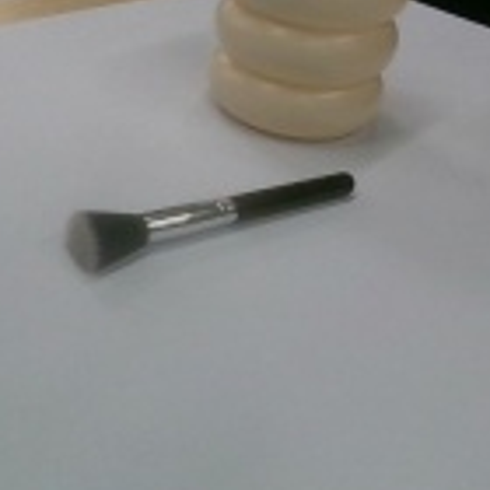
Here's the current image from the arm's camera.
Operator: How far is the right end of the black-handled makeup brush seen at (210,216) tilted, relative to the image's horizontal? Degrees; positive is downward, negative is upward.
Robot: -13
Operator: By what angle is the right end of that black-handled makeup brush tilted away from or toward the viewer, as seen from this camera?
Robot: away from the viewer by 34 deg
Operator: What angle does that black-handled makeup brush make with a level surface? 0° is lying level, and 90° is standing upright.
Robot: 2 deg
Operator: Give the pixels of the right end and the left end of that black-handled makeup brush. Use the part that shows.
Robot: (355,183) and (68,249)
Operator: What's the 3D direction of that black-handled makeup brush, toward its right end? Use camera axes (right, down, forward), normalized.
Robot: (0.80, -0.21, 0.57)
